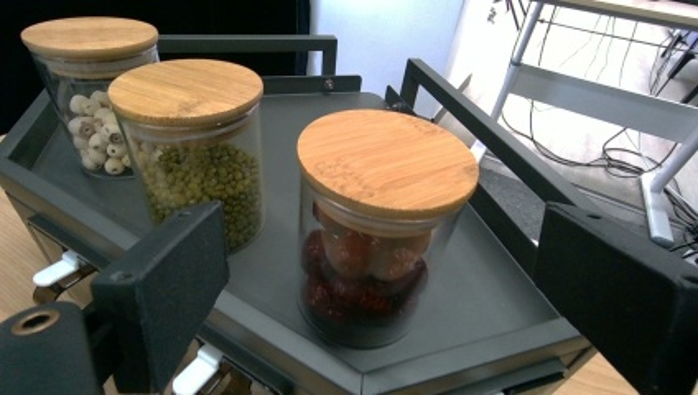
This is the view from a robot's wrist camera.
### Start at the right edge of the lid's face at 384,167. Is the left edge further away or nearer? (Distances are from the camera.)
nearer

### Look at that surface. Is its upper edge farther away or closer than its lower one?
farther away

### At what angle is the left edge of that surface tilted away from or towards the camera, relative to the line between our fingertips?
towards the camera by 5°

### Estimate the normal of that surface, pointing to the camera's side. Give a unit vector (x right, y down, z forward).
(0.10, -0.77, -0.63)

